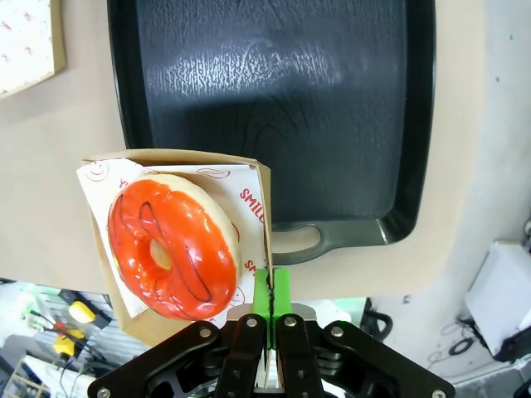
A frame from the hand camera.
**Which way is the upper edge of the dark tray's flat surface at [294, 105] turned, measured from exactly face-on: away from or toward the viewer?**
toward

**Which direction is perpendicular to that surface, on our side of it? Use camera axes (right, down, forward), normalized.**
(-0.03, 0.45, -0.89)

